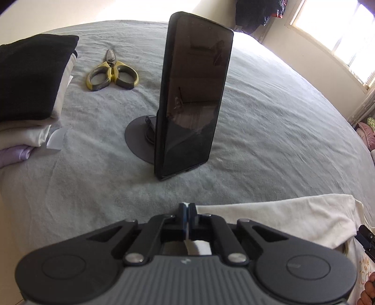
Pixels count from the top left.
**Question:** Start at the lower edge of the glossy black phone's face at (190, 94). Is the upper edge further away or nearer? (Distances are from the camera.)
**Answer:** Nearer

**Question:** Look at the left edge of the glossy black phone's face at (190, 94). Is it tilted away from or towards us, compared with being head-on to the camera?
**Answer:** Towards

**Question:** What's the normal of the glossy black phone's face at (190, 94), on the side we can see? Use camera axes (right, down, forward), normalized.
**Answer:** x=0.61, y=0.45, z=-0.65

